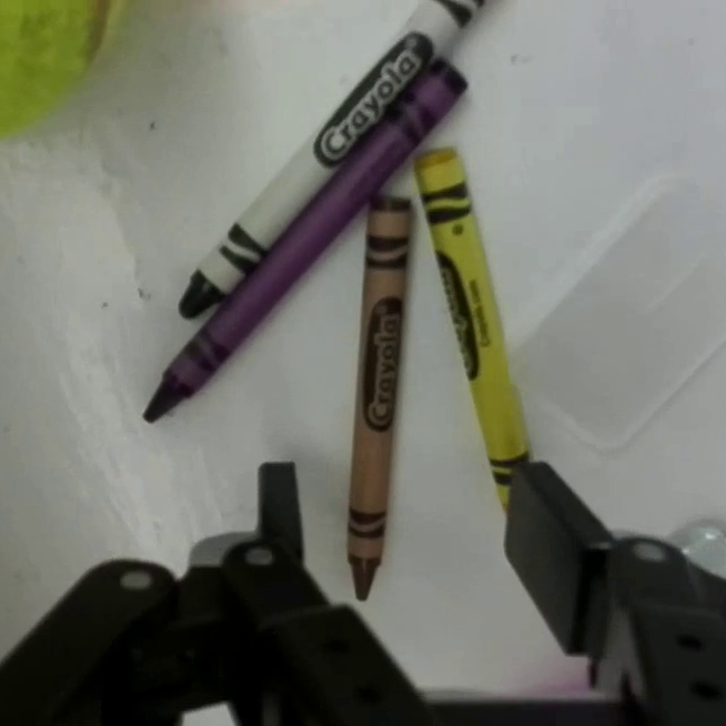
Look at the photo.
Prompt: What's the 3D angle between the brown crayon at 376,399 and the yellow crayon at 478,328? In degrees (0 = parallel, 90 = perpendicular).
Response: 19°

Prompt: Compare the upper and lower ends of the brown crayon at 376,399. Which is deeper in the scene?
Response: lower

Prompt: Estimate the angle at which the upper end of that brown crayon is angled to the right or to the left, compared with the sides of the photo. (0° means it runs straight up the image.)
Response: 4° right

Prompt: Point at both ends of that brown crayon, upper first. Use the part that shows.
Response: 390,196 and 363,601

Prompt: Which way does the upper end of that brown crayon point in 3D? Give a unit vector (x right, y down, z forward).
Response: x=0.06, y=-0.96, z=-0.27

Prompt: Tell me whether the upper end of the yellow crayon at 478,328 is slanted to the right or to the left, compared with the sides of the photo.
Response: left

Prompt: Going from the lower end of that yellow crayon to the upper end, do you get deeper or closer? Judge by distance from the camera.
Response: closer

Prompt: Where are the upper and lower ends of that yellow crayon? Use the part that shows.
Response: 433,149 and 522,506

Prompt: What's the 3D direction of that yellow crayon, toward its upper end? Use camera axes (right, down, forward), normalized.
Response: x=-0.27, y=-0.91, z=-0.30

